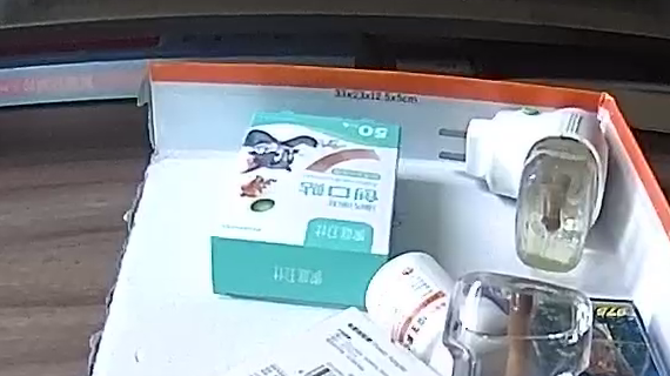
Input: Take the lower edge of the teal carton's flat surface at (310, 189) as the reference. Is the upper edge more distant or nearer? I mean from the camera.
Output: More distant.
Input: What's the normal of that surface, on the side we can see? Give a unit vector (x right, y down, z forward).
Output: [0.05, -0.82, -0.57]
